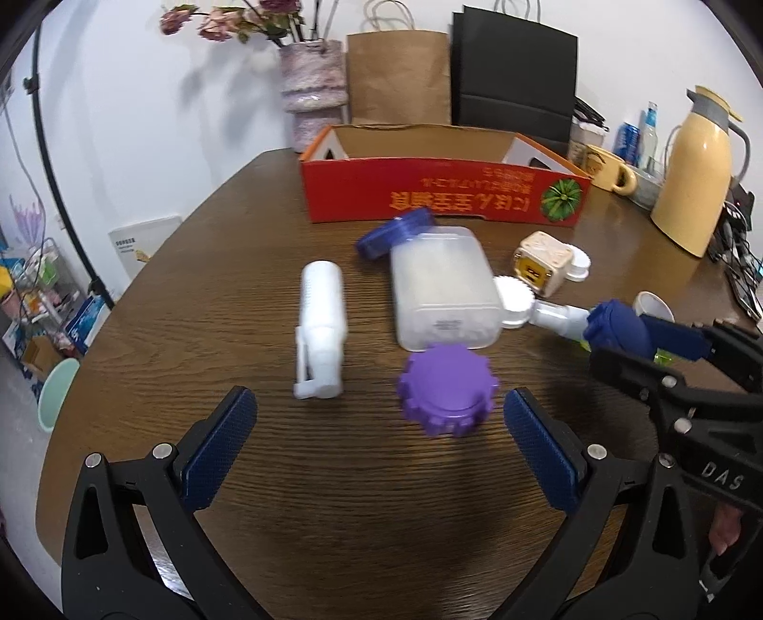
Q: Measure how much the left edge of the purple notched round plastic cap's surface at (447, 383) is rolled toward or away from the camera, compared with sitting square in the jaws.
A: 3° away from the camera
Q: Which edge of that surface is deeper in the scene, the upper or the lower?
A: the upper edge
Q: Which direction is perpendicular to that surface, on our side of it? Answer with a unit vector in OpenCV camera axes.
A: x=-0.03, y=-0.70, z=-0.72
